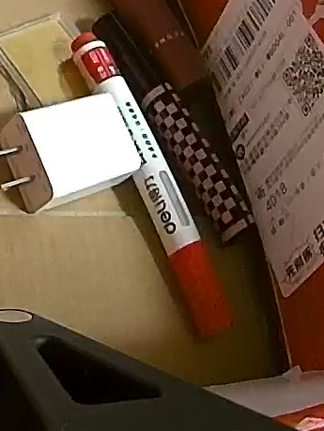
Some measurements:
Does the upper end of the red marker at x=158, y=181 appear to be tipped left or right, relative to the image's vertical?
Left
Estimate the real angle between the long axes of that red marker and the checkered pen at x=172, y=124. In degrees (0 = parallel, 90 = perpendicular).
7°
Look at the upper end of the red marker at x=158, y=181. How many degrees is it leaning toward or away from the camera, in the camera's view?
15° away
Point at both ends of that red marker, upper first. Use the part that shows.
x=86, y=31 and x=216, y=335
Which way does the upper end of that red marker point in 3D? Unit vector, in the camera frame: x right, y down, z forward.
(-0.40, -0.89, 0.21)
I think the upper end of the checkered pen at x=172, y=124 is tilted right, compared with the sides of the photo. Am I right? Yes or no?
No
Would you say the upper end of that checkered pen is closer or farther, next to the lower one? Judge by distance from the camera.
Farther
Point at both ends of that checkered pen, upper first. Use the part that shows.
x=99, y=18 and x=238, y=234
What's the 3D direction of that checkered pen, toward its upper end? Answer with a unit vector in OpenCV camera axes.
(-0.51, -0.84, 0.20)
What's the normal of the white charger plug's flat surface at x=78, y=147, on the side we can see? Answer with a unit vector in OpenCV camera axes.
(0.58, -0.31, -0.75)
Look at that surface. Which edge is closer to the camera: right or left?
Left
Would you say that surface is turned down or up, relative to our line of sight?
Up
